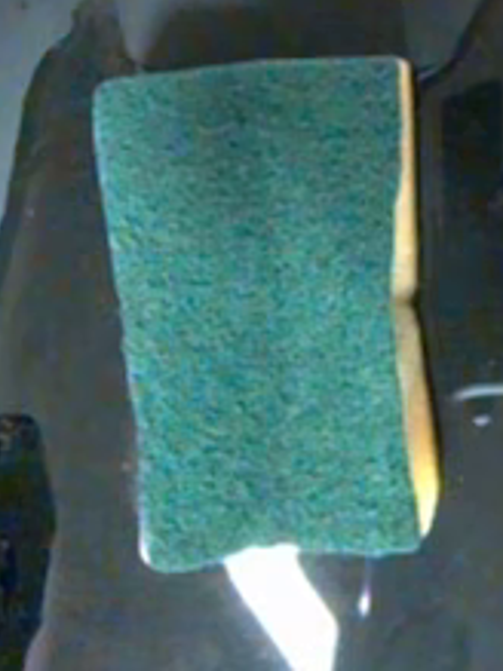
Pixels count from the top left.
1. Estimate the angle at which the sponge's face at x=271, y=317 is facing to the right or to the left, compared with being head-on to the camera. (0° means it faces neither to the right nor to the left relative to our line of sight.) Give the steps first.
Normal (right, down, forward): (-0.16, 0.17, -0.97)
Result: left by 8 degrees
